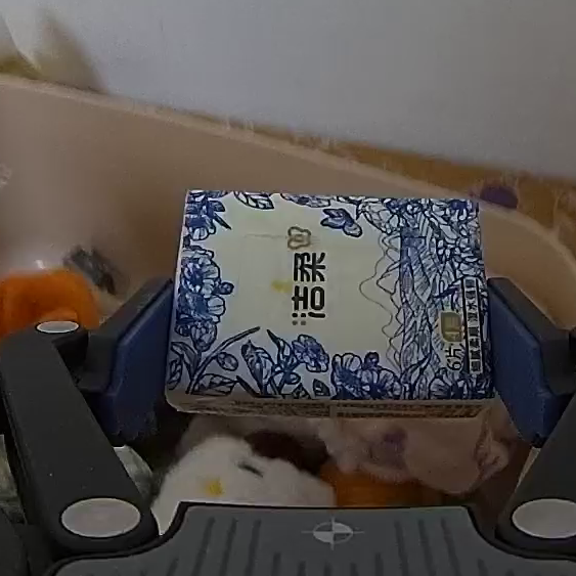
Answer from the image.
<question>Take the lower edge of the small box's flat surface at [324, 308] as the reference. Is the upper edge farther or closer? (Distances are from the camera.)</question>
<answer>Farther.</answer>
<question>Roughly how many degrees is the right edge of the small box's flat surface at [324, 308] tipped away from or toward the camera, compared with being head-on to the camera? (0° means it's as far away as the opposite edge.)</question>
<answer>Away by 3 degrees.</answer>
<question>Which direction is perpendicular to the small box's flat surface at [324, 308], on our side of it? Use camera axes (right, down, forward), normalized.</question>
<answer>(0.00, -0.28, -0.96)</answer>
